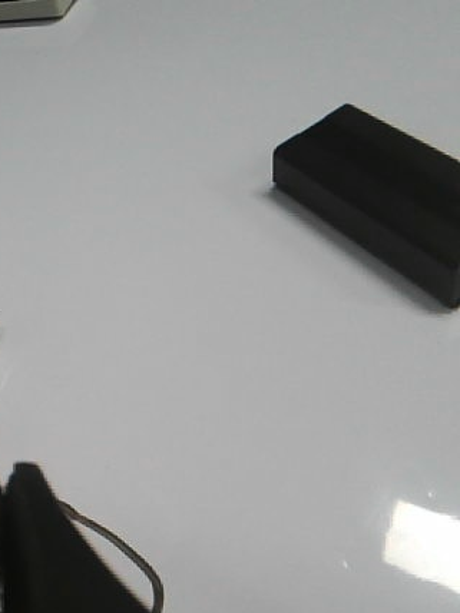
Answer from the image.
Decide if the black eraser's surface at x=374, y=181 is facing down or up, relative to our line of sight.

Up

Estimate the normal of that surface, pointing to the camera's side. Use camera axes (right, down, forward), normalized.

[-0.13, -0.59, -0.80]

